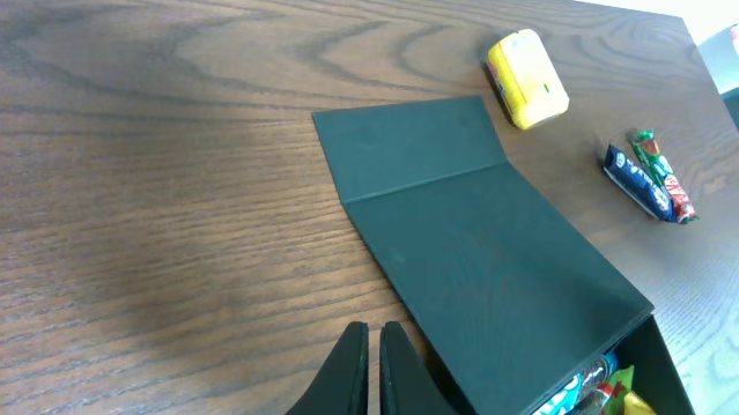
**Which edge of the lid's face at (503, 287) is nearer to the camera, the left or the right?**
the left edge

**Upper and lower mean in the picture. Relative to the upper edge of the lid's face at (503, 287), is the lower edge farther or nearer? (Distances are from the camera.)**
nearer

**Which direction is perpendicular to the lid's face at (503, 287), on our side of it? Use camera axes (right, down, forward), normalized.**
[0.24, -0.68, -0.70]

